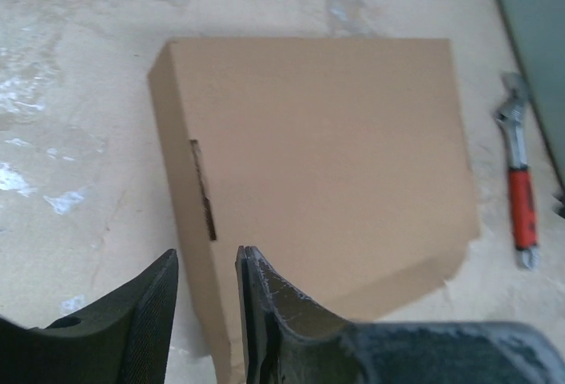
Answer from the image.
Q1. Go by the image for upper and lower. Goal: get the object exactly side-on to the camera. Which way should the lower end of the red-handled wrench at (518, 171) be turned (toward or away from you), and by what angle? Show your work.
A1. Ends: lower (528, 269); upper (509, 74)
Axis, upper to lower (right, down, forward): [0.12, 0.99, 0.03]
Result: Turn it toward me by 2 degrees

